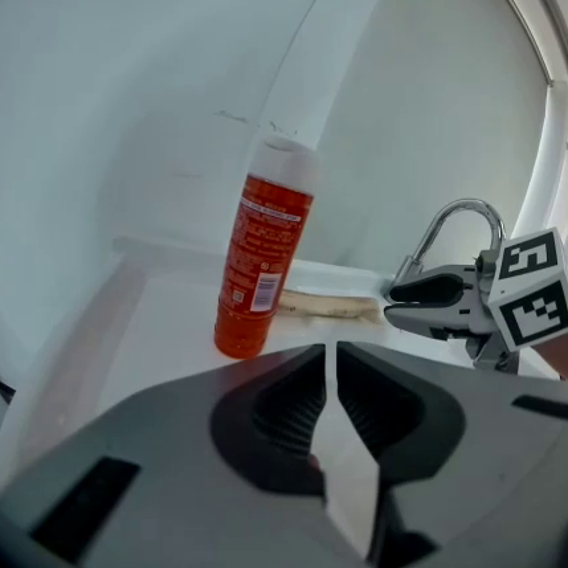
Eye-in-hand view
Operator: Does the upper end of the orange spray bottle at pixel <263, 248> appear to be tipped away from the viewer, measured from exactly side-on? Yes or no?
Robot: no
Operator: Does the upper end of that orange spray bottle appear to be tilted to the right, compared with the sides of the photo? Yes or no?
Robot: yes
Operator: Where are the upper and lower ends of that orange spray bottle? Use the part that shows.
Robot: <296, 143> and <238, 359>
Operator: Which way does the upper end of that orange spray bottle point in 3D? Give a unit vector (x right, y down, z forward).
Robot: [0.26, -0.83, -0.49]
